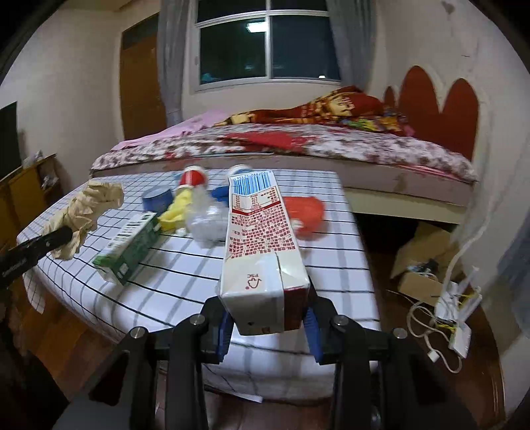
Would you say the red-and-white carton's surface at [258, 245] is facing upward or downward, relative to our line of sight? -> Up
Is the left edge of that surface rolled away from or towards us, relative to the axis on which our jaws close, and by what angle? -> 6° away
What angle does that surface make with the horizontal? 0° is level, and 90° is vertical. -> 8°
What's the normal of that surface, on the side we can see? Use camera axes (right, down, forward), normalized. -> x=-0.11, y=-0.79, z=-0.61
